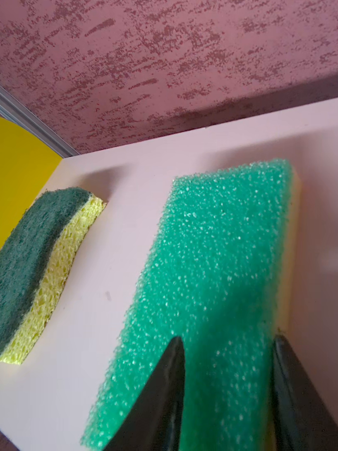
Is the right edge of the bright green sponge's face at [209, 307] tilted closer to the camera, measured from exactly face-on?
Yes.
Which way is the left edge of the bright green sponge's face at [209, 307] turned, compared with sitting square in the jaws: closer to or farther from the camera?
Farther.
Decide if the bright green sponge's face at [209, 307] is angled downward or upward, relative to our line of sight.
Up.
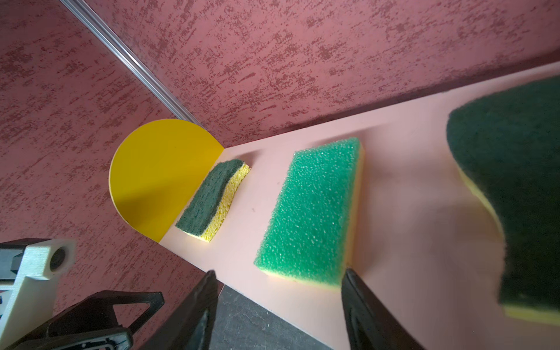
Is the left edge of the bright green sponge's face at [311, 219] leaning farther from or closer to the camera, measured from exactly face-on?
Farther.
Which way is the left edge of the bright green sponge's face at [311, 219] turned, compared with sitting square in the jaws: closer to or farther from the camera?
Farther.
